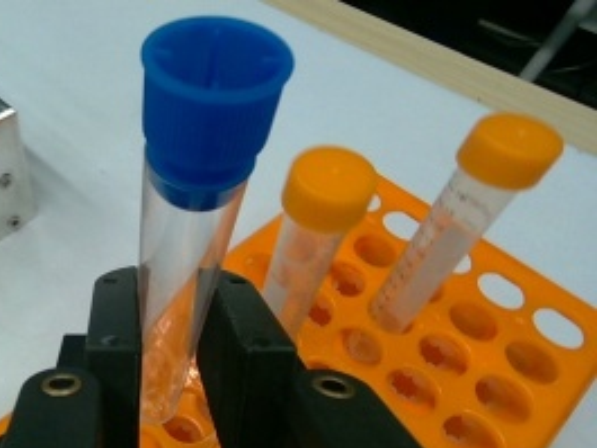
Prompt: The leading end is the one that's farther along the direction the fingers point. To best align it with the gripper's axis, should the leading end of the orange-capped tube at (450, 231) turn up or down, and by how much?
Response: Turn it 55 deg up

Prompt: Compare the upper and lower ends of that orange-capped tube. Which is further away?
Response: Lower

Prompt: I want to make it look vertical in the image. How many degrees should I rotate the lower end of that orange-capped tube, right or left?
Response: Turn it 37 deg right

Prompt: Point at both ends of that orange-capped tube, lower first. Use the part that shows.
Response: (381, 326) and (534, 119)

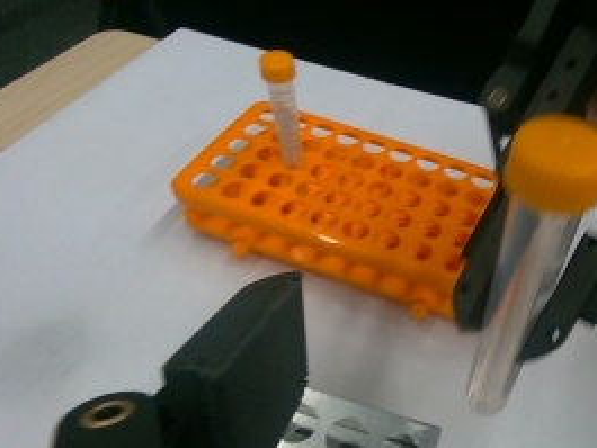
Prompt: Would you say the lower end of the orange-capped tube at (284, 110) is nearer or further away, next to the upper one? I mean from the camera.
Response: Further away

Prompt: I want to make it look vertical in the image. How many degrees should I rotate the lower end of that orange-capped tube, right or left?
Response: Turn it 10 deg left

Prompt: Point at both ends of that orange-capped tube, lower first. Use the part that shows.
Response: (294, 165) and (274, 50)

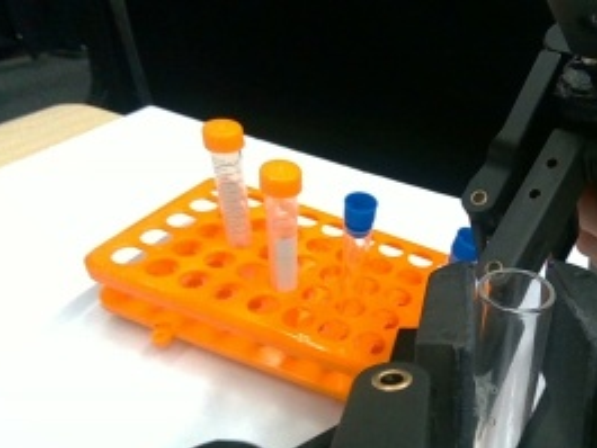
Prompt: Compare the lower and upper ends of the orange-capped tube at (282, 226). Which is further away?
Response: Lower

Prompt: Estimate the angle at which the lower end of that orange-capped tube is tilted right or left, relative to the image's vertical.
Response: 2 deg right

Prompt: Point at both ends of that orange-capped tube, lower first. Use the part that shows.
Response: (284, 291) and (279, 160)

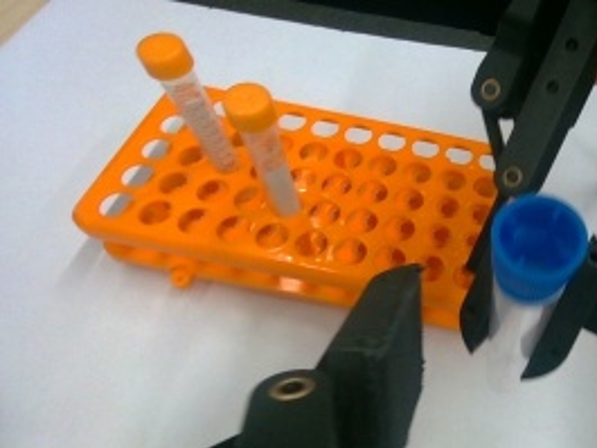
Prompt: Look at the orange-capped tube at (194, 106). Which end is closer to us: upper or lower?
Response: Upper

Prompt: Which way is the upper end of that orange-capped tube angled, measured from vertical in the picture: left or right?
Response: Left

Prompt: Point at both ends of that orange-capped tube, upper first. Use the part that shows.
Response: (152, 34) and (230, 169)

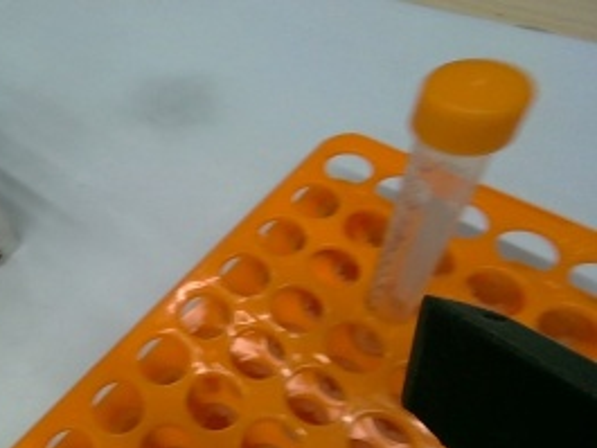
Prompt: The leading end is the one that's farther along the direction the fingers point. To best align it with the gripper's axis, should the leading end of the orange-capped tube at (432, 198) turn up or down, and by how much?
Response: Turn it 53 deg up

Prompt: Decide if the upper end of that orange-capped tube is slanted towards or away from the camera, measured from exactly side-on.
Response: Towards

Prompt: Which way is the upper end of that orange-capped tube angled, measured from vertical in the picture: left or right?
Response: Right

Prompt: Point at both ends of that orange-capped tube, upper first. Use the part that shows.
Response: (487, 59) and (384, 318)

